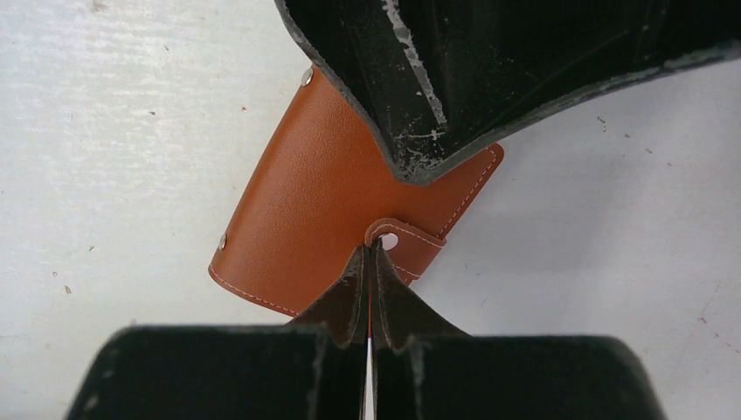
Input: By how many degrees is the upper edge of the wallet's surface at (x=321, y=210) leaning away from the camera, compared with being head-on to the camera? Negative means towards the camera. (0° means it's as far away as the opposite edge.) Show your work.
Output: Normal (right, down, forward): x=0.08, y=0.34, z=-0.94
Result: -20
